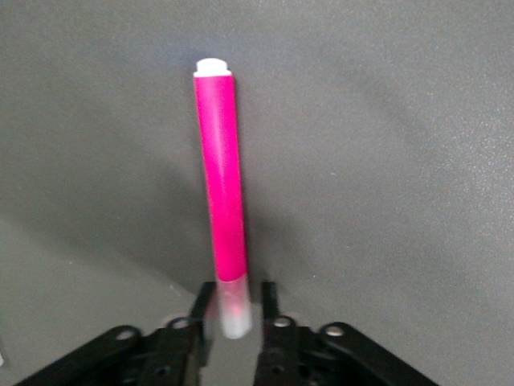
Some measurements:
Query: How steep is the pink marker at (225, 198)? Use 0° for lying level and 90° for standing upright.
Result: 1°
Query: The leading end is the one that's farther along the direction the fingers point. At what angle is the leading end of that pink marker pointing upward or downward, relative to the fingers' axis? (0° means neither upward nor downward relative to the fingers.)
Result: Downward by 74°
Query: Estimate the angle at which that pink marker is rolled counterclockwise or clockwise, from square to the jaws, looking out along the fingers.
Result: Counterclockwise by 3°
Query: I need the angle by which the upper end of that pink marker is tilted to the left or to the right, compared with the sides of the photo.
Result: To the left by 6°
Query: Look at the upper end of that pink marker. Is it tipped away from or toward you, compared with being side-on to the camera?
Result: Toward me
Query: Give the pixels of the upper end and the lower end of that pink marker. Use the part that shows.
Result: (210, 58) and (240, 337)
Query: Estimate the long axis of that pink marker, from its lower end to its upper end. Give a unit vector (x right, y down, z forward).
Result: (-0.07, -0.94, -0.34)
